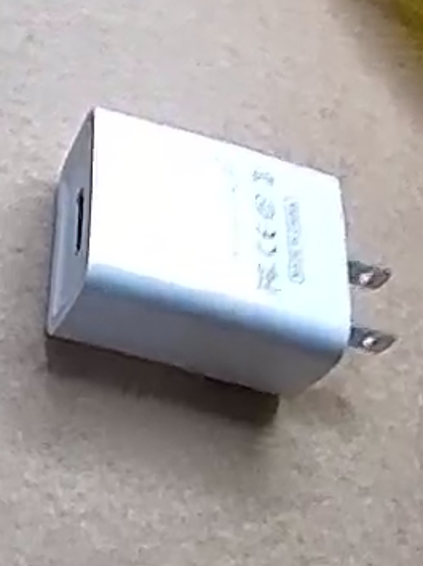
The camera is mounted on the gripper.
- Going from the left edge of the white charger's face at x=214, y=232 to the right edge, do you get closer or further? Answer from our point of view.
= further
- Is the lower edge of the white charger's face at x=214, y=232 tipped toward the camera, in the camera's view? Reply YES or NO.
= YES
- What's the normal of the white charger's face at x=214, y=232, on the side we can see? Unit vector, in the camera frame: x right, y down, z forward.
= [0.42, -0.44, -0.80]
